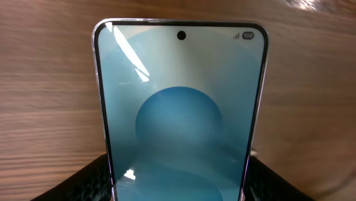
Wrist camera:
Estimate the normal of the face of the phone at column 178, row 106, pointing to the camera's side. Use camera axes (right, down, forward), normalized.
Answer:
x=0.02, y=0.31, z=-0.95
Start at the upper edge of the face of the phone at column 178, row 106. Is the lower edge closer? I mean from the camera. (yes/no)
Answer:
No.
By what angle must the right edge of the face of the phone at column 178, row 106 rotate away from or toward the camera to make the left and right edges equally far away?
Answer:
Turn it 2 degrees toward the camera.
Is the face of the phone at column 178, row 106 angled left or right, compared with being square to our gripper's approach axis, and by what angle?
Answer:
2 degrees right.
